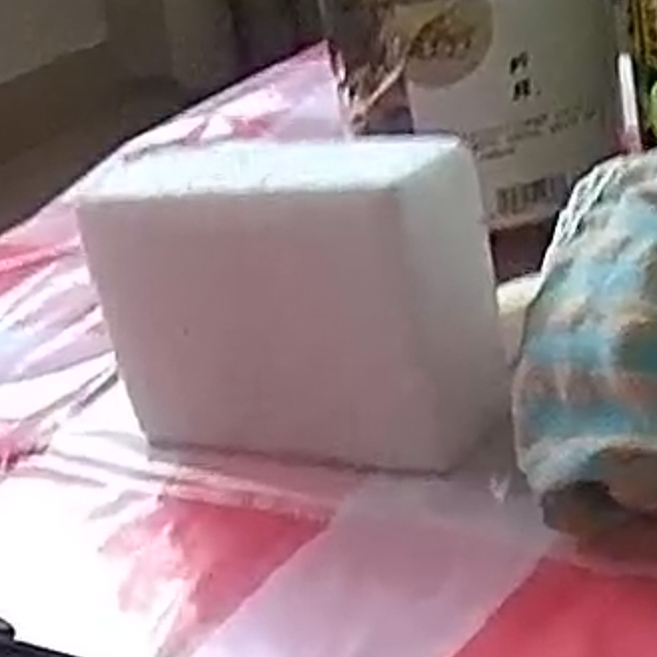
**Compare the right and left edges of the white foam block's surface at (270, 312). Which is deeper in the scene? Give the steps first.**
Normal (right, down, forward): (-0.58, 0.42, -0.70)
Result: left

